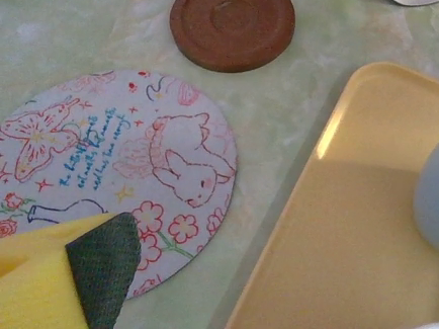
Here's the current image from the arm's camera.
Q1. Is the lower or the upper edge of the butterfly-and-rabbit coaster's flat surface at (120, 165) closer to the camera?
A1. Lower.

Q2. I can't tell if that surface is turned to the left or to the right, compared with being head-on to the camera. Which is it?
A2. Left.

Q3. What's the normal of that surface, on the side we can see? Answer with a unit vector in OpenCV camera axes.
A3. (-0.14, -0.33, -0.93)

